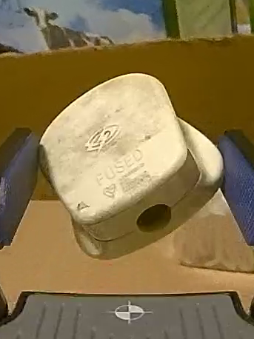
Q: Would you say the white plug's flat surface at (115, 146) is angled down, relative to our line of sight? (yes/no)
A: No.
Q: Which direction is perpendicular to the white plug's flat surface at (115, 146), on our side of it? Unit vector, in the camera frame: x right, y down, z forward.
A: (-0.38, -0.49, -0.78)
